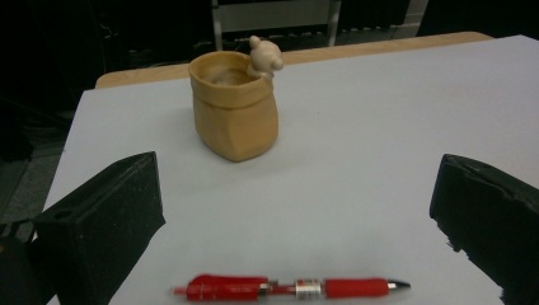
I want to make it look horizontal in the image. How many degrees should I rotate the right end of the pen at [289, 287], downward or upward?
turn it up by 1 degree

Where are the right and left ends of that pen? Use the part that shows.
[410, 288] and [174, 284]

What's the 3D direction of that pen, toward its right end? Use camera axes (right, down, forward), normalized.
x=1.00, y=0.02, z=0.01

